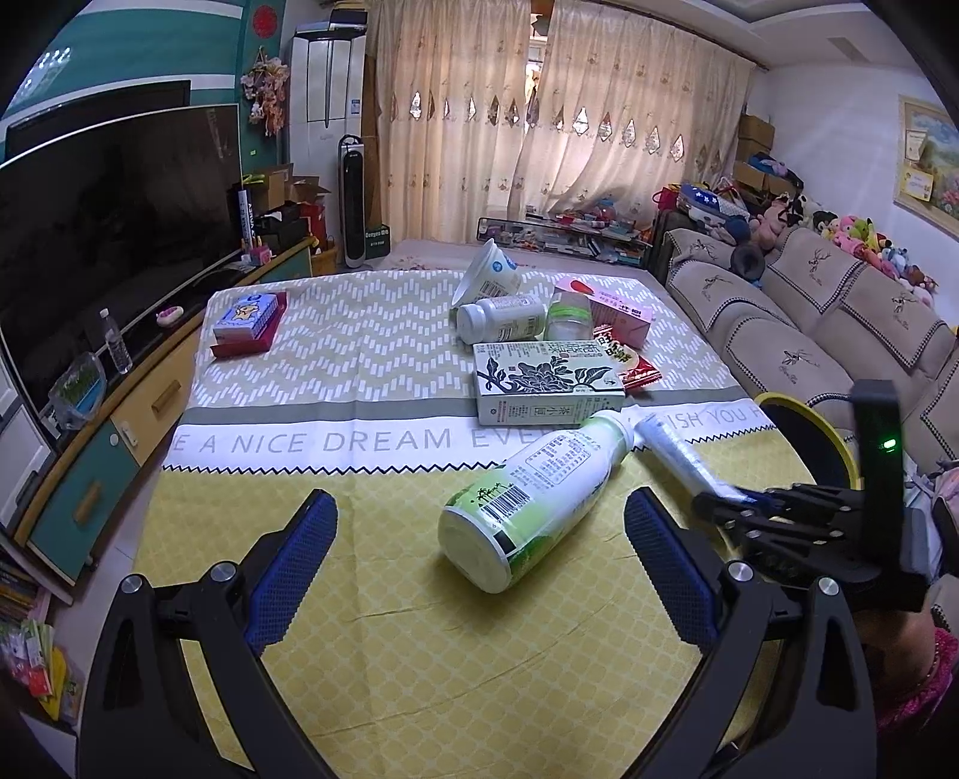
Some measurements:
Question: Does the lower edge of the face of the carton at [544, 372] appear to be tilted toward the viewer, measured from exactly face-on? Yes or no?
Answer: yes

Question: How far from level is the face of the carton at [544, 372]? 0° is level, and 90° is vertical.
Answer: 5 degrees

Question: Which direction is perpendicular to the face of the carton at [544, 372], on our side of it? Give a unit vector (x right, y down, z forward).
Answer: [0.02, -0.74, -0.67]

